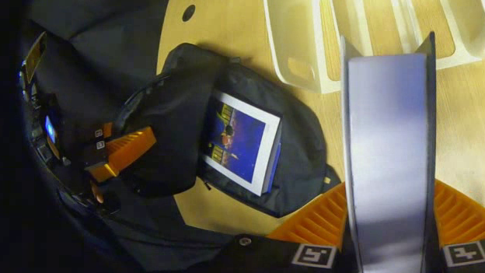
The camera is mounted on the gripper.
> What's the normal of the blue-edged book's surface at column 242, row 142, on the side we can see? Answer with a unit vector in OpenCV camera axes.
[-0.64, 0.13, -0.76]
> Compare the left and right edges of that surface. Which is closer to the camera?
Right
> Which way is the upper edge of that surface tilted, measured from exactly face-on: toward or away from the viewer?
Toward
